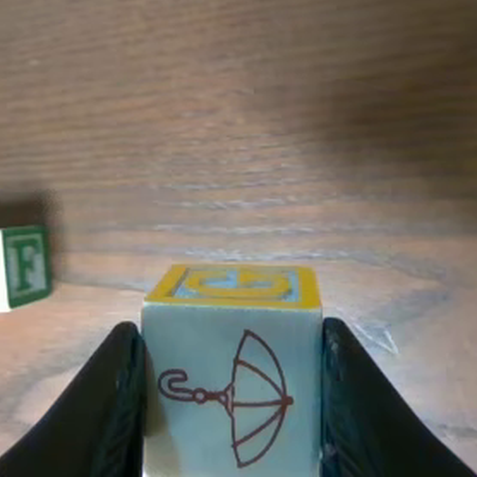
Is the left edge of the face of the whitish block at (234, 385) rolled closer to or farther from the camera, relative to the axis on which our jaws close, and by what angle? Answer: 5 degrees farther
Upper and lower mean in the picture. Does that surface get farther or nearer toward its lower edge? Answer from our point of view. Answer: Farther
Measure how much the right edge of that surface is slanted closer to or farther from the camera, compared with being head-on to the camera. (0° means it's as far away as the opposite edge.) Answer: 4 degrees closer
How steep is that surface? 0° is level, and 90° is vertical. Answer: 10 degrees
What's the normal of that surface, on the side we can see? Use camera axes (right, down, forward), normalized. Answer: (-0.06, 0.11, -0.99)
